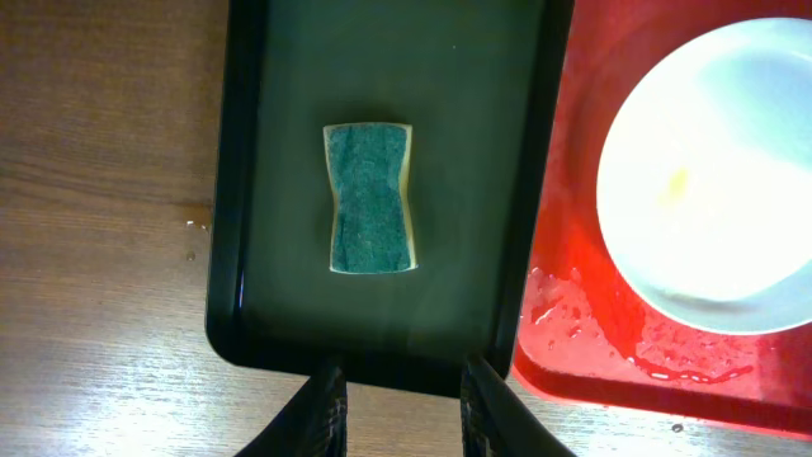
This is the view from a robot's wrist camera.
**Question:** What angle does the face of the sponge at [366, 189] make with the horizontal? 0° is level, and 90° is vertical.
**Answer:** 3 degrees

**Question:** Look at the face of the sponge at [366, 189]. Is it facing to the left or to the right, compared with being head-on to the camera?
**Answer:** left

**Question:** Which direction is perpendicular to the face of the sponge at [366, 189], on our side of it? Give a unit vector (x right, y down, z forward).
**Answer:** [-0.09, 0.10, -0.99]

